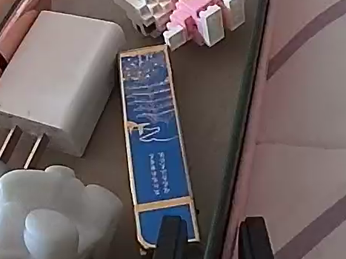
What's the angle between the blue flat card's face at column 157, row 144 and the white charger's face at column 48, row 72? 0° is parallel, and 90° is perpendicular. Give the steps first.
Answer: Normal (right, down, forward): (-0.08, -0.48, -0.88)
Other normal: (-0.06, -0.46, -0.88)
Result: 1 degree.
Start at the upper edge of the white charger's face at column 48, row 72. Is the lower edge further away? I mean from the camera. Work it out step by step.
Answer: Normal (right, down, forward): (-0.06, -0.46, -0.88)
Result: No.
